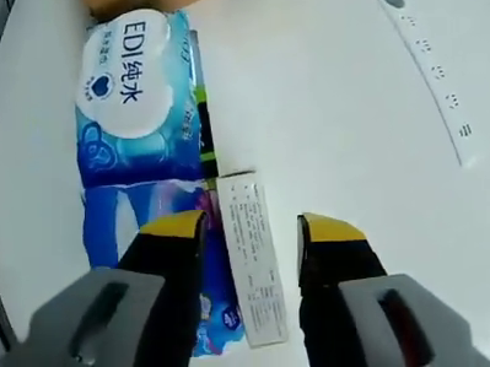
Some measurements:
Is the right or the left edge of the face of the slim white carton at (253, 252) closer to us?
The left edge
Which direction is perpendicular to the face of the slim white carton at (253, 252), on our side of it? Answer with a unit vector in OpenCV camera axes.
[0.16, -0.10, -0.98]
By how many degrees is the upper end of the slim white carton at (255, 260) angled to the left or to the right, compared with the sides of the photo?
To the left by 13 degrees
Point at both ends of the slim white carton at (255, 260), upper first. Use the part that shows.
(236, 174) and (276, 343)
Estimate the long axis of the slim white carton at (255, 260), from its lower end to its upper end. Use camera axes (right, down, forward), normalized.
[-0.20, -0.98, 0.06]
